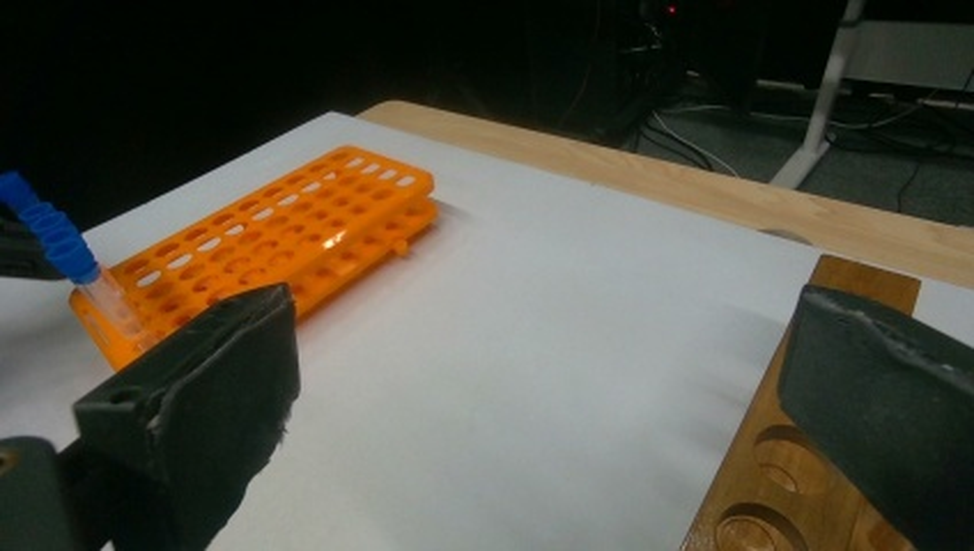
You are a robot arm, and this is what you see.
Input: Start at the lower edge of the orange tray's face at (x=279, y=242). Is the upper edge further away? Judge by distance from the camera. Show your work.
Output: Normal (right, down, forward): (-0.12, -0.75, -0.65)
Result: Yes.
